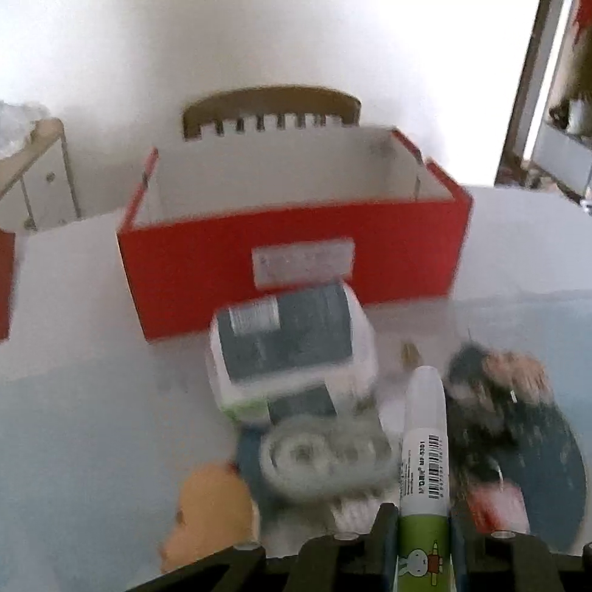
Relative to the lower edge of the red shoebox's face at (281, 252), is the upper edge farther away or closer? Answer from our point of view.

Closer.

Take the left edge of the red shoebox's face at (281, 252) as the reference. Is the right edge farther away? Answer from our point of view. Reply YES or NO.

YES

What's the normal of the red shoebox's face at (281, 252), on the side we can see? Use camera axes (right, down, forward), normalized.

x=0.16, y=0.63, z=-0.76

